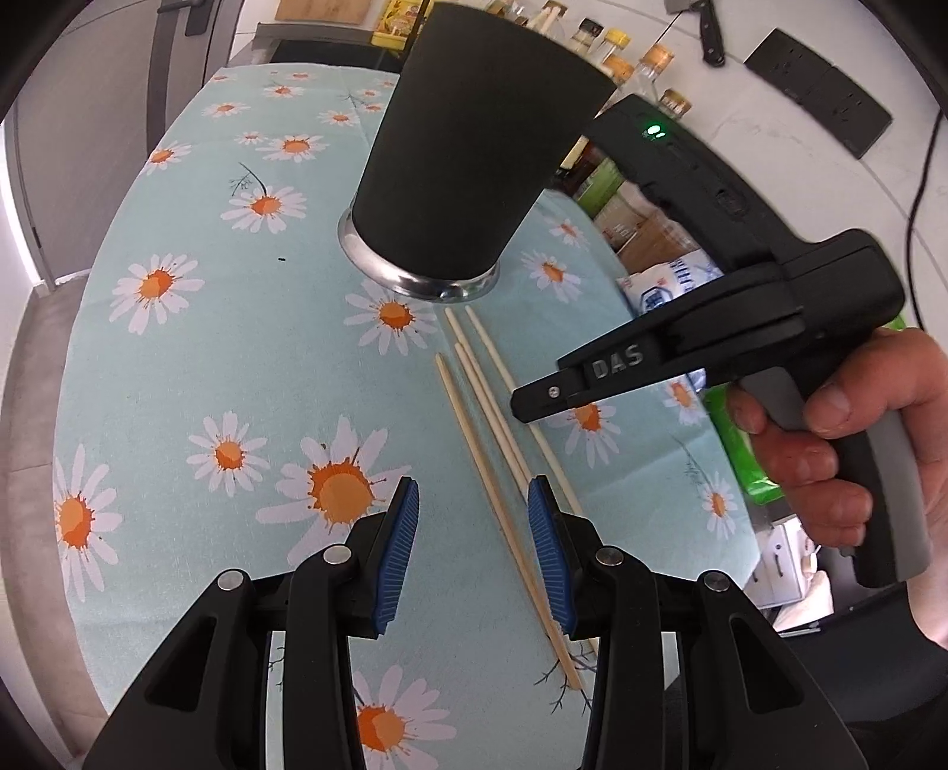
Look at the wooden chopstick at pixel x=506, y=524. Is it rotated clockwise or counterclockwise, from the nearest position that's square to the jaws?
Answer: Counterclockwise.
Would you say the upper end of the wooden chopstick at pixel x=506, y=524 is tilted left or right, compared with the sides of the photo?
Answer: Left.
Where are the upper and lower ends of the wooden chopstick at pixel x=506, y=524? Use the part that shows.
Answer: x=437, y=353 and x=577, y=690
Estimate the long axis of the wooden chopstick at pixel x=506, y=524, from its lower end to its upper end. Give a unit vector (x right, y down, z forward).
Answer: (-0.37, -0.86, 0.36)
